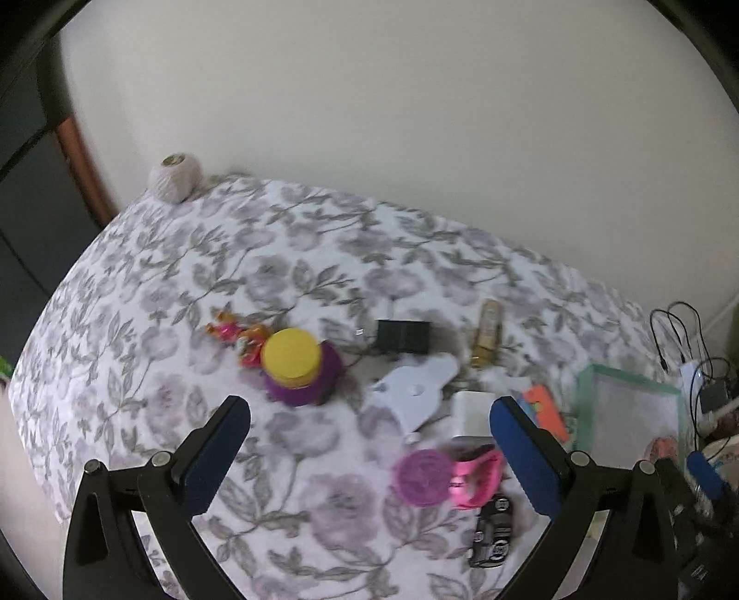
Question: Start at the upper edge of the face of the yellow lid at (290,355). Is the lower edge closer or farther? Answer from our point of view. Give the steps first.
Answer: Normal (right, down, forward): [0.12, -0.60, -0.79]
Result: Closer.

